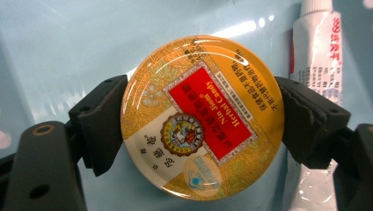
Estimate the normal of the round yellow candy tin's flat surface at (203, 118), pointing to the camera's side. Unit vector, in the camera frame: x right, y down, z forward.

[0.05, 0.01, -1.00]

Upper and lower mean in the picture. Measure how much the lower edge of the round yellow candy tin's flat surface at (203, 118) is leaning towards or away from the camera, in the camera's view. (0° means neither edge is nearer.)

4 degrees away.

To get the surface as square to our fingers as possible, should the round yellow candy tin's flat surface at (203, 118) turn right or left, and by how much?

Turn it 3 degrees left.

